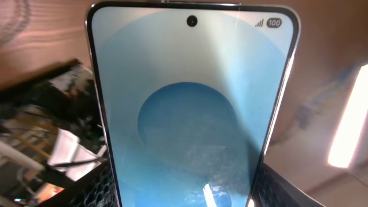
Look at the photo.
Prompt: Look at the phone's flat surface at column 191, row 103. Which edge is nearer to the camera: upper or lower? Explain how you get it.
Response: Normal (right, down, forward): [-0.03, 0.39, -0.92]
Result: the upper edge

